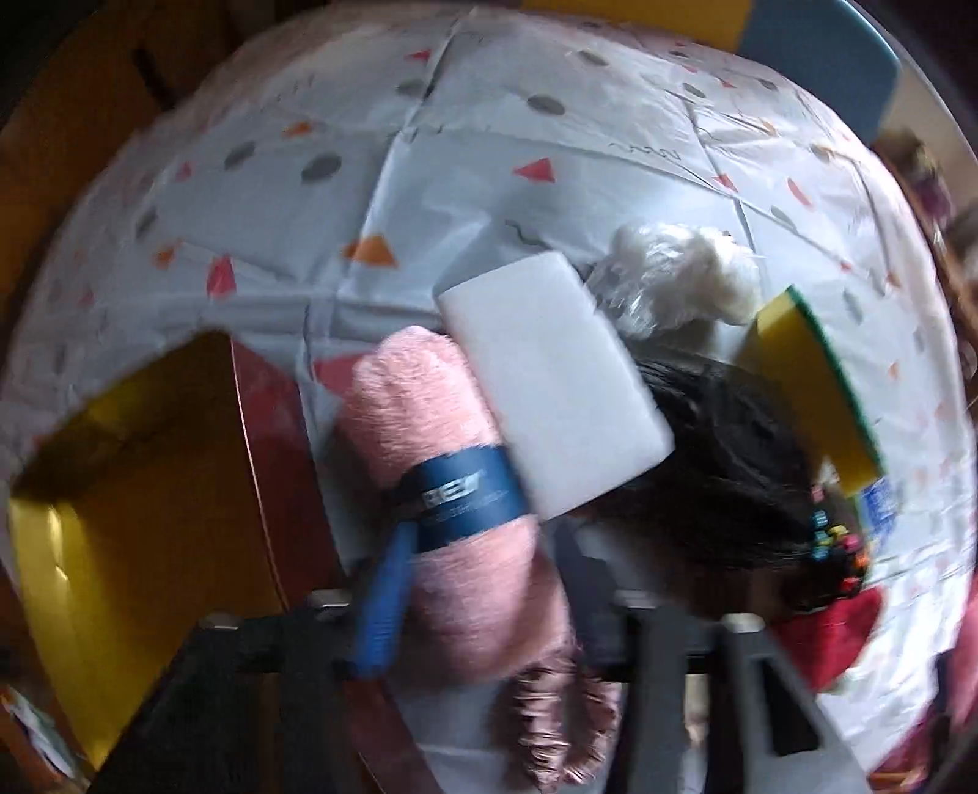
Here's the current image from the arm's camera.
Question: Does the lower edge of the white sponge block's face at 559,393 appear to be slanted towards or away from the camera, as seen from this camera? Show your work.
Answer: Normal (right, down, forward): (-0.06, -0.24, -0.97)
Result: Towards

